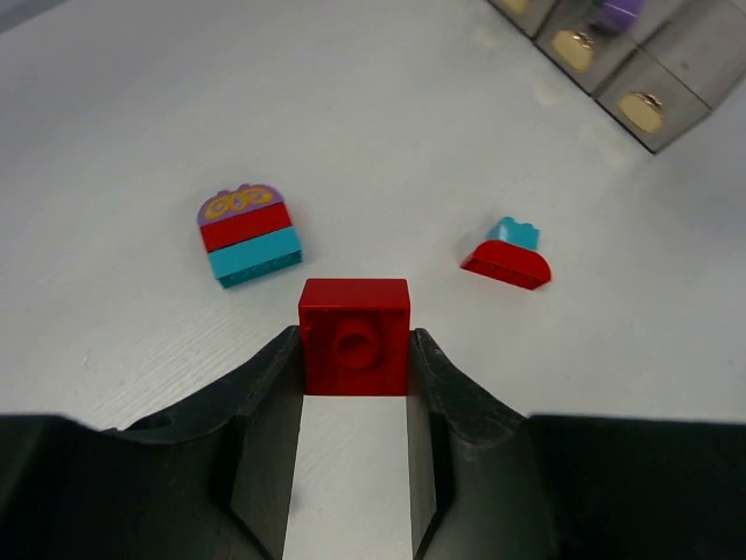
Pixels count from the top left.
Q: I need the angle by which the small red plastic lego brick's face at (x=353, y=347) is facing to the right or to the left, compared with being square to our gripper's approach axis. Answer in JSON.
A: {"direction": "left", "degrees": 1}
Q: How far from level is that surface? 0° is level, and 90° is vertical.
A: 42 deg
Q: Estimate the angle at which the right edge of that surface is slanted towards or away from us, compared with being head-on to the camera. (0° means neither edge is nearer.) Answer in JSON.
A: {"direction": "towards", "degrees": 4}
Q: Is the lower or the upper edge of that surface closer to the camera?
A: upper
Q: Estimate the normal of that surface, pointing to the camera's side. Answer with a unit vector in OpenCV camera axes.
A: x=-0.02, y=0.42, z=-0.91
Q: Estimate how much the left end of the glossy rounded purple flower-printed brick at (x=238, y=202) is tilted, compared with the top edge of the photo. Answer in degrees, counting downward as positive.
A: 18
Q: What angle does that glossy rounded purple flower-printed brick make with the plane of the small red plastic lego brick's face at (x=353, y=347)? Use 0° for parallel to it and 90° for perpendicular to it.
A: 22 deg
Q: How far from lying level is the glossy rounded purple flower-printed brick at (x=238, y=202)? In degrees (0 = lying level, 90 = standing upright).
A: 0 deg
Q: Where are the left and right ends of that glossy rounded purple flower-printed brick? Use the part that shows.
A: (x=195, y=216) and (x=279, y=188)
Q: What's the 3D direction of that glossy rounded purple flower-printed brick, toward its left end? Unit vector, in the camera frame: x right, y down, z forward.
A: x=-0.91, y=0.35, z=-0.23
